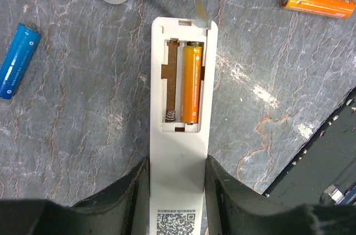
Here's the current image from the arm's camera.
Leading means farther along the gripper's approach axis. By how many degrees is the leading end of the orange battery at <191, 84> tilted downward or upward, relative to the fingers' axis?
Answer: upward by 55 degrees
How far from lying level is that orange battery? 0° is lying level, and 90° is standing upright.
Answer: 1 degree
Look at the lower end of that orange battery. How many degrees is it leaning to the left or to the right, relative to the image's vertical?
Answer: to the left by 4 degrees
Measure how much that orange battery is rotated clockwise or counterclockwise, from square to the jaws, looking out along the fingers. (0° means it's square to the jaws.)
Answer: clockwise by 4 degrees
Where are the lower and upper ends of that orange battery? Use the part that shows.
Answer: <188, 123> and <194, 41>
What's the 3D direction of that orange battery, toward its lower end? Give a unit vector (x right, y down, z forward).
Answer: x=-0.05, y=0.98, z=0.18
